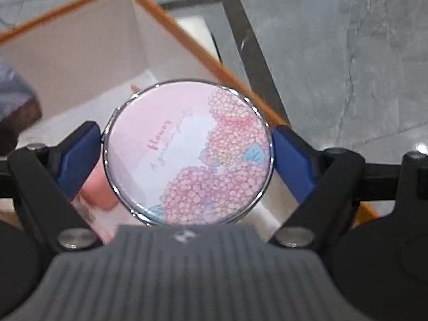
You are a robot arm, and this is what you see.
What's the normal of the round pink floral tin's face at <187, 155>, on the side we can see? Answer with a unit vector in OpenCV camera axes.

[0.05, -0.30, -0.95]

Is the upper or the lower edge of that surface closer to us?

The lower edge.

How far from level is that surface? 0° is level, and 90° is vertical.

15 degrees.

